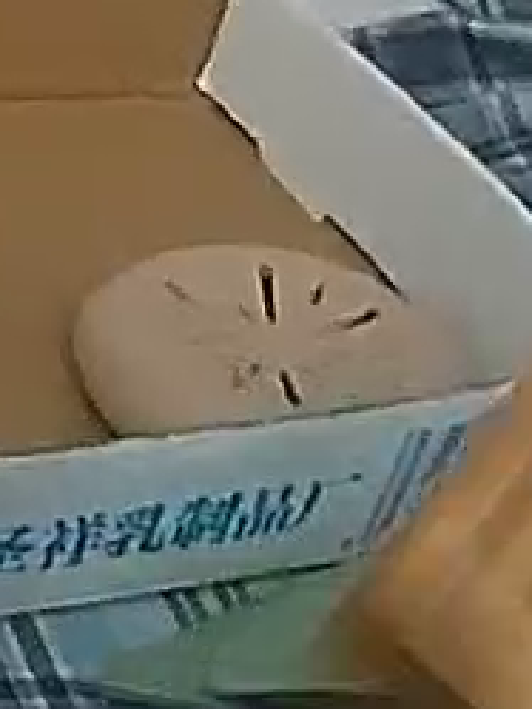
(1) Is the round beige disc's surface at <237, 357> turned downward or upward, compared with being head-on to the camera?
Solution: upward
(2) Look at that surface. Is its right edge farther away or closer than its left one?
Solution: farther away
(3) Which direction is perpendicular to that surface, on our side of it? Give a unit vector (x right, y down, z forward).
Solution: x=0.25, y=-0.82, z=-0.52
